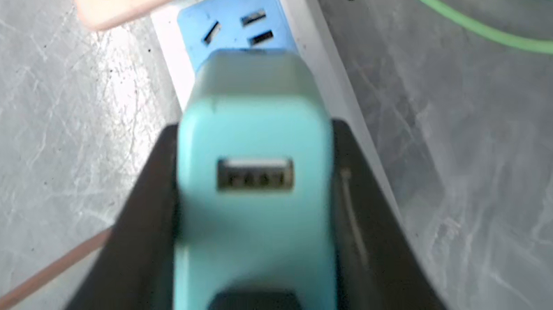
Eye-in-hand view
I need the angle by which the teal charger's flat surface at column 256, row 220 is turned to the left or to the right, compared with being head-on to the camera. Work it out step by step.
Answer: Normal (right, down, forward): x=0.04, y=0.36, z=-0.93
Result: 0 deg
